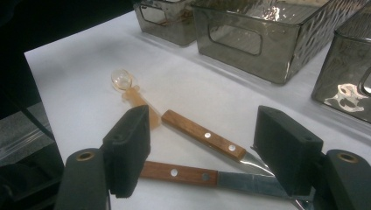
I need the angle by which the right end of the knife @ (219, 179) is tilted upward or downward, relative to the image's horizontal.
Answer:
8° down
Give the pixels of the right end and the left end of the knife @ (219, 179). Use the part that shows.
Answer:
(311, 192) and (141, 168)
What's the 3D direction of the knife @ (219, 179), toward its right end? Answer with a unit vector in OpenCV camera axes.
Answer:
[0.97, 0.06, -0.22]
